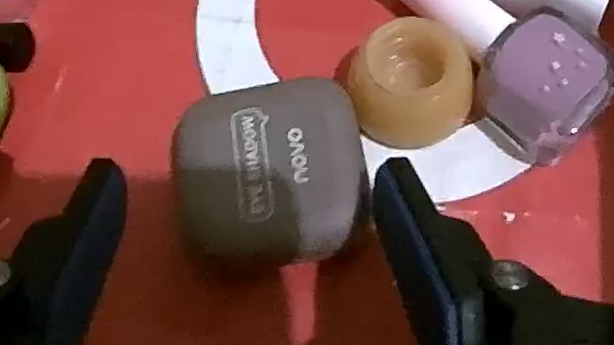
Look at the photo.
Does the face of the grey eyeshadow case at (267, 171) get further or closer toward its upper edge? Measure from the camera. Further
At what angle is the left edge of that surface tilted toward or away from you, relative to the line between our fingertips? 11° away
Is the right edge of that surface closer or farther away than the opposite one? Closer
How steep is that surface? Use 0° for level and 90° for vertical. 3°
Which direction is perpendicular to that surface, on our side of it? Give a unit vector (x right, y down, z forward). (-0.09, -0.33, -0.94)
